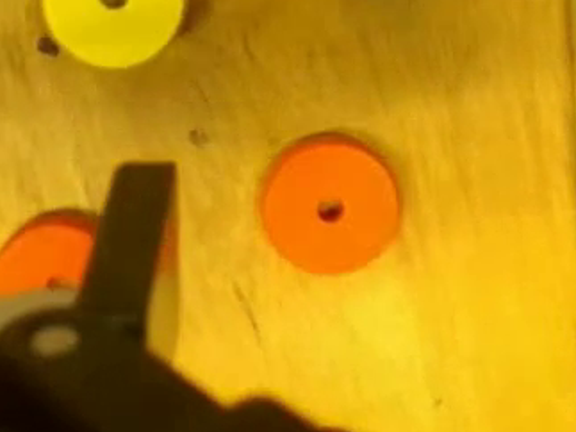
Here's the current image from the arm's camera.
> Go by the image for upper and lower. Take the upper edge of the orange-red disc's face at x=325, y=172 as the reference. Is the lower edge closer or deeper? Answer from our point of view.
Deeper
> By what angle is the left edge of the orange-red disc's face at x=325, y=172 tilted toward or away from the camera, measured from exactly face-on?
3 degrees toward
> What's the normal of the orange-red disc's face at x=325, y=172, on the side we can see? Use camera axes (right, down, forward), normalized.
(0.03, 0.24, -0.97)
